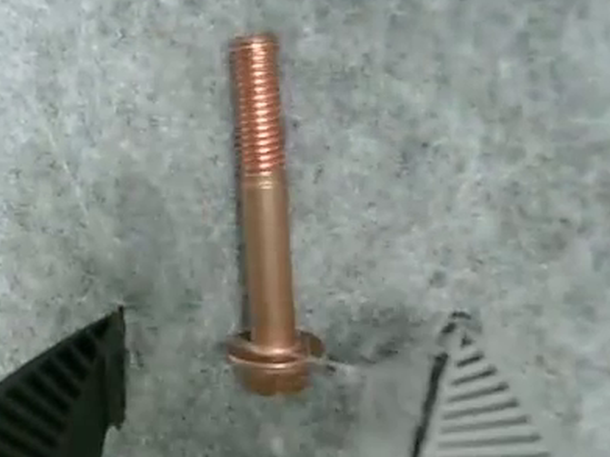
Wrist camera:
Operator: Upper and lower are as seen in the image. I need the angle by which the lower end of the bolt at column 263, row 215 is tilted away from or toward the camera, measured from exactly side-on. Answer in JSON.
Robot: {"direction": "away", "degrees": 13}
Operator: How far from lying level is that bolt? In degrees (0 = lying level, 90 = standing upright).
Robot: 3 deg
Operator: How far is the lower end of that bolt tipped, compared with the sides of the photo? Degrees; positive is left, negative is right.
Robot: -4
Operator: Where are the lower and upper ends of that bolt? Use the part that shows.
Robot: column 276, row 393 and column 251, row 35
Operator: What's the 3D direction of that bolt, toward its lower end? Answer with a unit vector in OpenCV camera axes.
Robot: x=0.05, y=0.97, z=0.23
